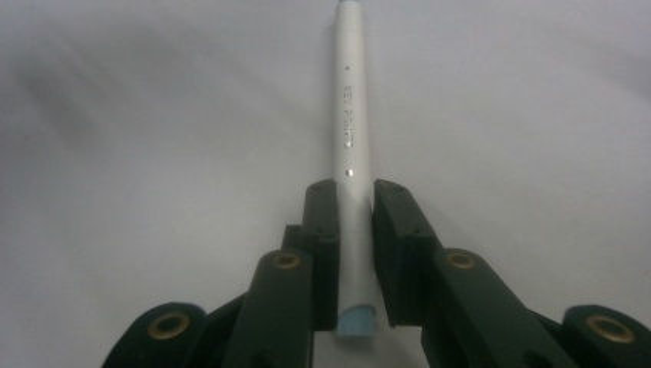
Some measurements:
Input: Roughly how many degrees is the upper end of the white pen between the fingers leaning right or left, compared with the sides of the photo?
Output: 2 deg left.
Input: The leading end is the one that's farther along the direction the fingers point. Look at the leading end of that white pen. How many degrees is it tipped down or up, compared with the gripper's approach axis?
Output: 42 deg up.
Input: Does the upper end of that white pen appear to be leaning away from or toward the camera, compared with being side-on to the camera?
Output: Away.
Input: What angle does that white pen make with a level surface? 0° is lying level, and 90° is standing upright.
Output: 2 deg.
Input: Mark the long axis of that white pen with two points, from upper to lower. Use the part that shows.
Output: (347, 0) and (359, 335)
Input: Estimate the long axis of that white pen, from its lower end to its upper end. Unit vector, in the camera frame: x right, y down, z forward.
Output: (0.01, -0.87, 0.50)
